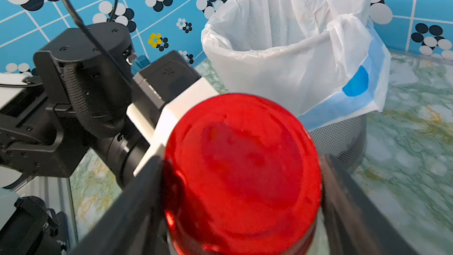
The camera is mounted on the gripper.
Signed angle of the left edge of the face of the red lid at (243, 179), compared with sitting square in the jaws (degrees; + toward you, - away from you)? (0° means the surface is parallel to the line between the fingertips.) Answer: 0
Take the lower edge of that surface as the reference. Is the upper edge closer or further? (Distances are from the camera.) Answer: Further.
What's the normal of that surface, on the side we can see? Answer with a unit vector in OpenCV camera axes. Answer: x=-0.03, y=-0.33, z=-0.94
